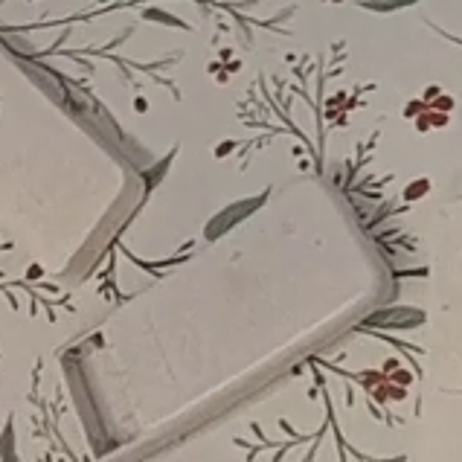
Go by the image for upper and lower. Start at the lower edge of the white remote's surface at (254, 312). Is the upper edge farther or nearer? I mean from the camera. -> Farther
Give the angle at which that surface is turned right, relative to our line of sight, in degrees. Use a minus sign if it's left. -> -31
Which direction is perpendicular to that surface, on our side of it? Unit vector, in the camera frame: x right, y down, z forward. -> x=-0.53, y=-0.22, z=-0.82
